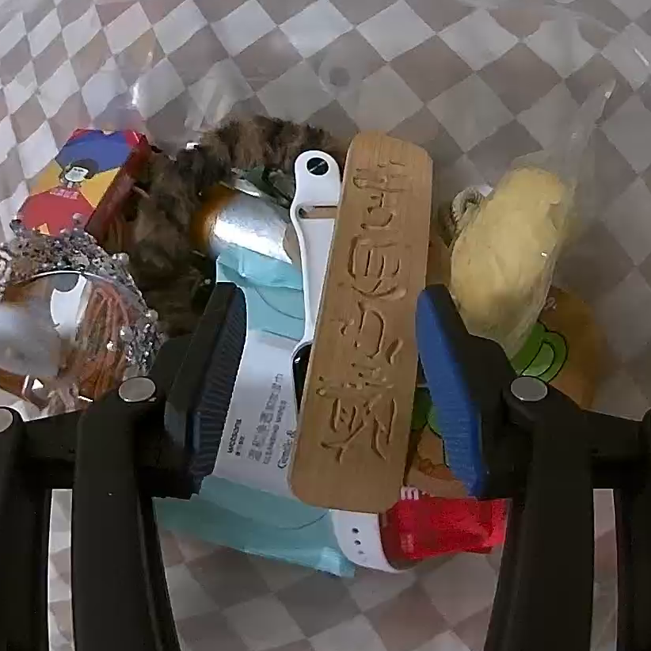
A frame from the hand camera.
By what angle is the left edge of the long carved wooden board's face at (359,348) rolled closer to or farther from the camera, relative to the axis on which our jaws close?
closer by 5°
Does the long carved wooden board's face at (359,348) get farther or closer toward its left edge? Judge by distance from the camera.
closer
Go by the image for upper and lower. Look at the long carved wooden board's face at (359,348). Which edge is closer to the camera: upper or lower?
lower
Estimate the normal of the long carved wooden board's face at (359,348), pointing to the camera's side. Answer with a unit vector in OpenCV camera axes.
(0.08, -0.29, -0.95)
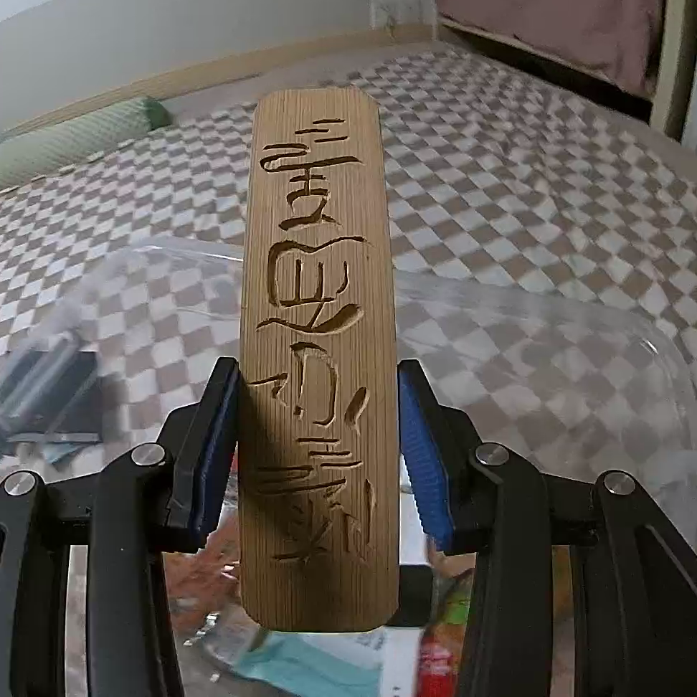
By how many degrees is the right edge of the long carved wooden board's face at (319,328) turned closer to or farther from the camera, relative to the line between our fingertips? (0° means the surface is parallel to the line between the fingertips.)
closer by 2°
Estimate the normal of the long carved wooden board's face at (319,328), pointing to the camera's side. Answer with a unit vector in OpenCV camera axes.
(0.04, -0.19, -0.98)
